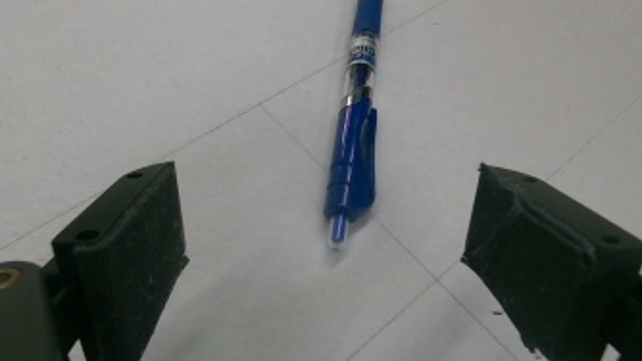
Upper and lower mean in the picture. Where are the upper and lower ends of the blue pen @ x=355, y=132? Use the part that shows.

x=369, y=0 and x=344, y=249

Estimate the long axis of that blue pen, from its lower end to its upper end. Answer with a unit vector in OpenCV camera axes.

x=0.11, y=-0.83, z=0.54

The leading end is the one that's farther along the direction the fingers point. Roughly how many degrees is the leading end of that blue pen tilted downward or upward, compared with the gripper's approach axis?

upward by 47°

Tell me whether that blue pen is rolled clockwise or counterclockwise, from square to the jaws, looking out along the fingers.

clockwise

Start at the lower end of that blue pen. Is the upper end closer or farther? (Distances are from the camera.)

farther

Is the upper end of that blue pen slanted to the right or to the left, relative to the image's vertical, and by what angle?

to the right by 6°

